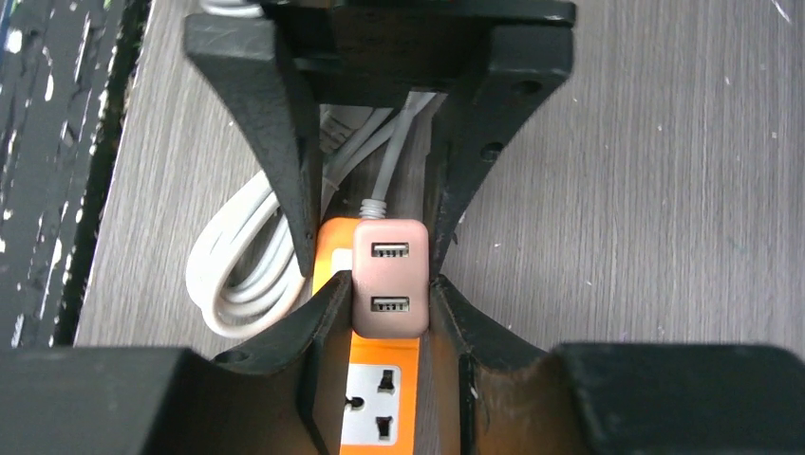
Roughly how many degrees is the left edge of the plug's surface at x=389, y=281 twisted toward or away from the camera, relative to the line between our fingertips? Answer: away from the camera by 1 degree
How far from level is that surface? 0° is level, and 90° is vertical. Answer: 4 degrees
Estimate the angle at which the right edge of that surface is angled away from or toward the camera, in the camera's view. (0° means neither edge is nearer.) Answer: toward the camera by 2 degrees
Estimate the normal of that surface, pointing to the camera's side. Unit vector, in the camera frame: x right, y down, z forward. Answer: [0.00, -0.11, -0.99]
